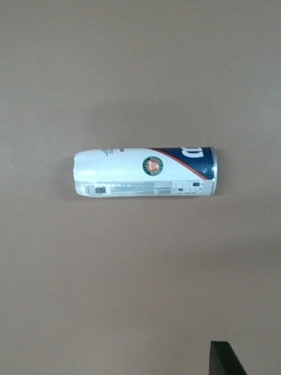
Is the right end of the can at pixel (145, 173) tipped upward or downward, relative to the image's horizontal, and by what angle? up by 1°
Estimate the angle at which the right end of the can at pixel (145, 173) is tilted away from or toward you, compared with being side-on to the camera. 0°
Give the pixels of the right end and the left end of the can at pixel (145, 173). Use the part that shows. (217, 172) and (74, 174)
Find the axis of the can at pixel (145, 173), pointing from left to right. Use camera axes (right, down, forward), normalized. x=1.00, y=-0.01, z=-0.01
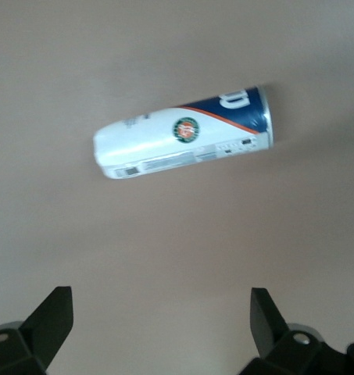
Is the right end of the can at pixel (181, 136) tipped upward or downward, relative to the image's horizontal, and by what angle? up by 13°
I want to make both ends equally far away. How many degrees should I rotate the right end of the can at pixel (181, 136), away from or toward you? turn it away from me by 10°
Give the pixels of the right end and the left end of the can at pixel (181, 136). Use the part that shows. (270, 115) and (95, 157)
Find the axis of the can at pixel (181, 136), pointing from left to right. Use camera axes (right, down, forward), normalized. x=0.96, y=-0.20, z=-0.21
